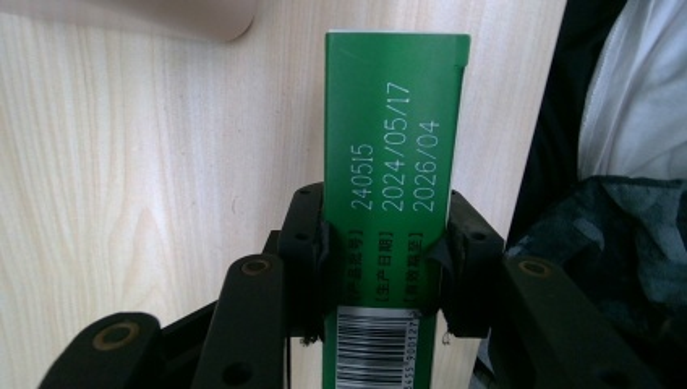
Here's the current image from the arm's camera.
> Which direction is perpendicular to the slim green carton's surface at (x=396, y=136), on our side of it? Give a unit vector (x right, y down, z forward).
x=-0.05, y=0.26, z=-0.97
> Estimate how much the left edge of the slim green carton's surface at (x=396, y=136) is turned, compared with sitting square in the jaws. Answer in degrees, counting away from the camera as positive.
3
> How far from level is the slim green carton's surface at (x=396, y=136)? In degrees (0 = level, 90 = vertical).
2 degrees
